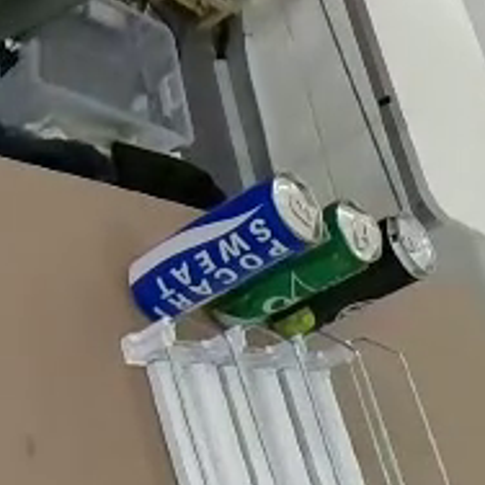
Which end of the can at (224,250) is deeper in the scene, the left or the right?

Left

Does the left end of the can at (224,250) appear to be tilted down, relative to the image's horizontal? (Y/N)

Y

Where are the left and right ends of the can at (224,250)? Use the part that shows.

(135,303) and (314,199)

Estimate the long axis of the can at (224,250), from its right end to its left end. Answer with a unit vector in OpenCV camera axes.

(-0.78, 0.43, 0.46)

